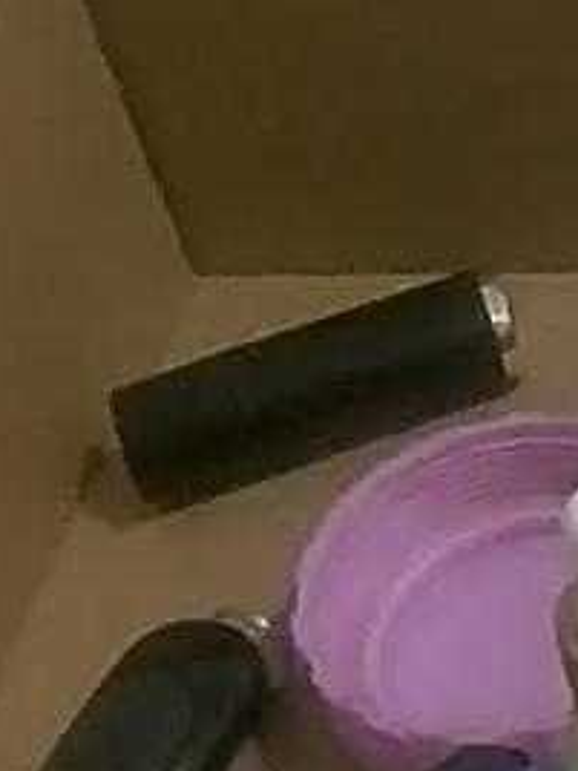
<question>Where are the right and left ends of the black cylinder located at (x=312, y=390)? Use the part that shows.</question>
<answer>(x=509, y=324) and (x=117, y=457)</answer>
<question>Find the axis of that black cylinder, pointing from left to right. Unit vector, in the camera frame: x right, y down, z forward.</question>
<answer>(0.94, -0.31, -0.11)</answer>
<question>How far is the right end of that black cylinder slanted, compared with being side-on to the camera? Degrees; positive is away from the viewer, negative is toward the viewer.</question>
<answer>-6</answer>
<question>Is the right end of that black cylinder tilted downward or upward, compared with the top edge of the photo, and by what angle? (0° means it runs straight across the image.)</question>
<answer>Up by 19 degrees</answer>
